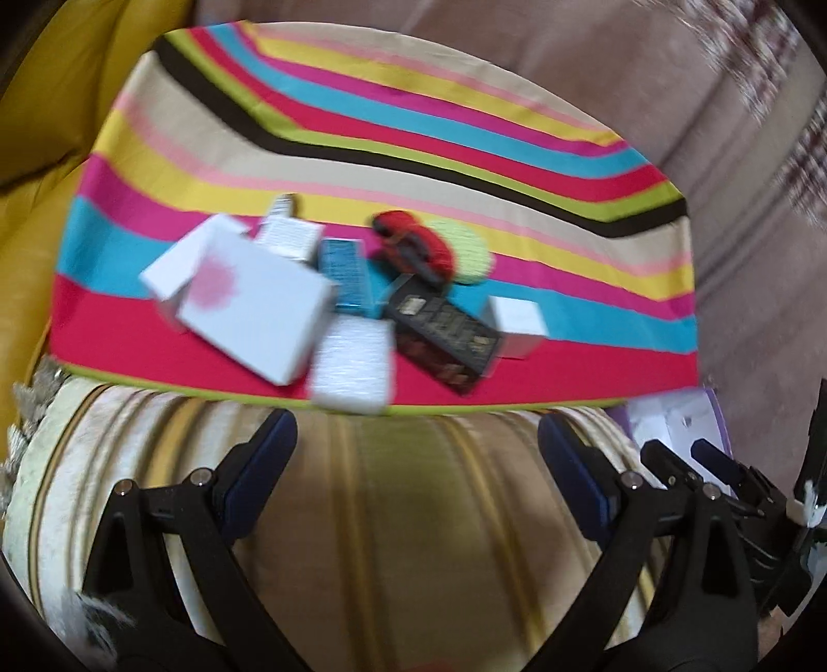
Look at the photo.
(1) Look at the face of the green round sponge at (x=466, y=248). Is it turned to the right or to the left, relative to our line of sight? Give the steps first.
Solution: Normal (right, down, forward): x=0.30, y=-0.47, z=-0.83
Result: To the right.
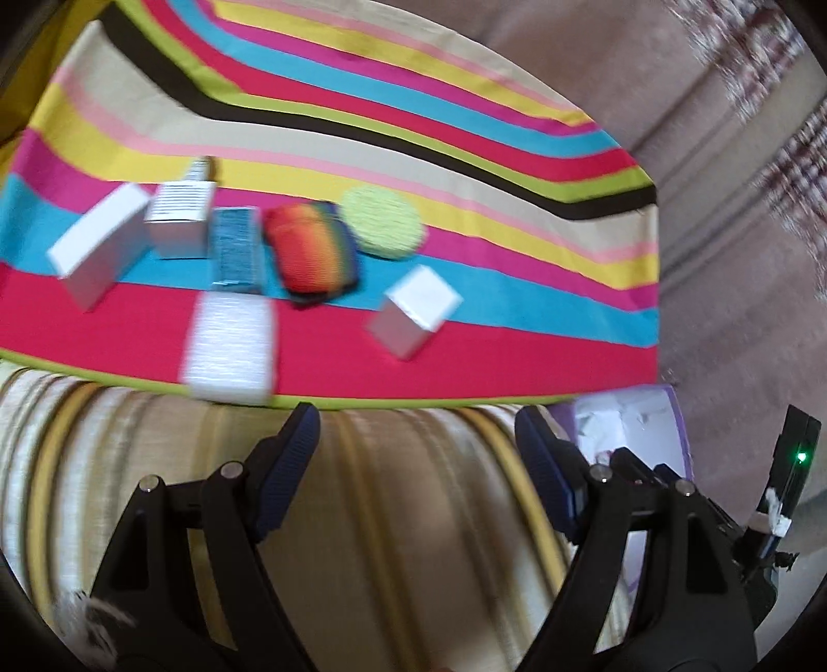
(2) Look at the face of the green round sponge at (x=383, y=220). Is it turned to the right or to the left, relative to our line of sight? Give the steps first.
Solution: Normal (right, down, forward): x=0.41, y=-0.42, z=-0.81
Result: To the right.
